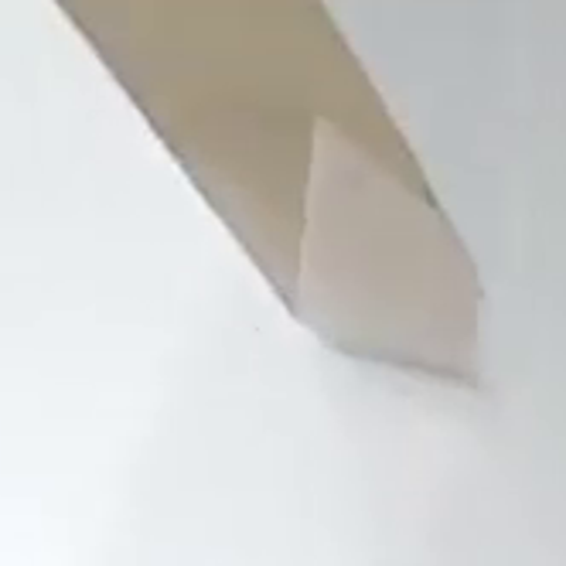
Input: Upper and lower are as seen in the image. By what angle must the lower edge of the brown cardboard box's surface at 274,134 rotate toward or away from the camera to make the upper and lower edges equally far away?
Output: Turn it toward the camera by 56 degrees
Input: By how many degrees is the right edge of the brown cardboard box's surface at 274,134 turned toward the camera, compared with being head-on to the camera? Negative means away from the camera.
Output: -3
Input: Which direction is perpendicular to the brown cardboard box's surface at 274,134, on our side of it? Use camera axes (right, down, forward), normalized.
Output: x=0.03, y=0.86, z=-0.52
